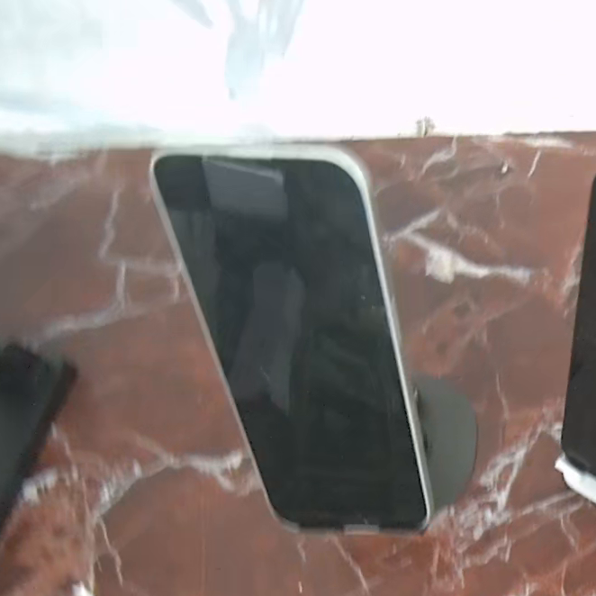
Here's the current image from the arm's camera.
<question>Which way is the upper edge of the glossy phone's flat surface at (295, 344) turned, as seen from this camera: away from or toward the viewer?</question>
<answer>toward the viewer</answer>
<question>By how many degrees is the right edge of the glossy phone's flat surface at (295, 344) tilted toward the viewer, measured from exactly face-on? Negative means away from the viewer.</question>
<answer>27</answer>
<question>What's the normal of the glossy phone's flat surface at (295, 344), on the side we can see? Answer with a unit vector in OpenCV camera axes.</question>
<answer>[-0.41, 0.32, -0.85]</answer>
